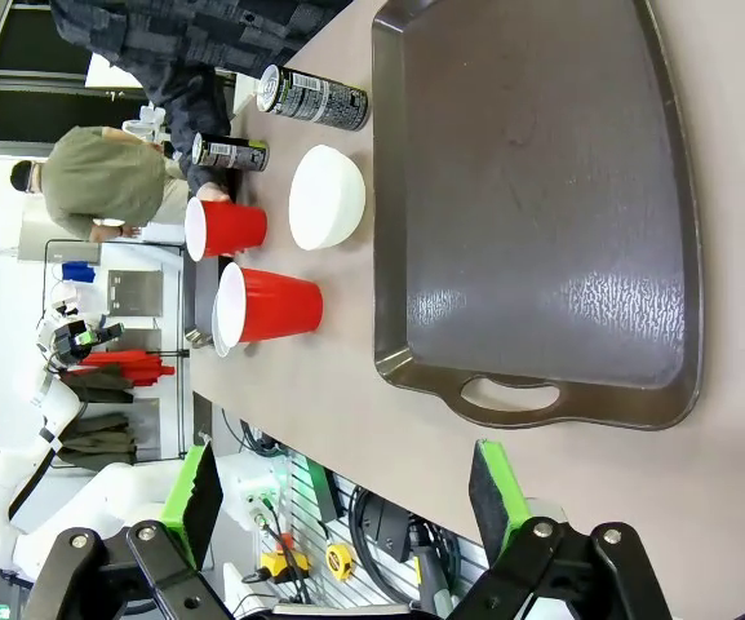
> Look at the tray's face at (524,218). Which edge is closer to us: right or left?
right
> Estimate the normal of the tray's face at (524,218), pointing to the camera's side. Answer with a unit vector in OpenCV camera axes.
x=-0.82, y=-0.01, z=-0.58
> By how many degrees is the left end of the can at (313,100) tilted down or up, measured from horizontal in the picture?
up by 13 deg
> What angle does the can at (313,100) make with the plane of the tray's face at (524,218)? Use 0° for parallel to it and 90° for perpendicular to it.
87 deg
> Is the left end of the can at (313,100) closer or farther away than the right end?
closer
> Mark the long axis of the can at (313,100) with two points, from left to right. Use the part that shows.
(257,89) and (368,113)
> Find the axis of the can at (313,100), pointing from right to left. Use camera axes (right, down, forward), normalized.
x=-0.84, y=-0.02, z=-0.54
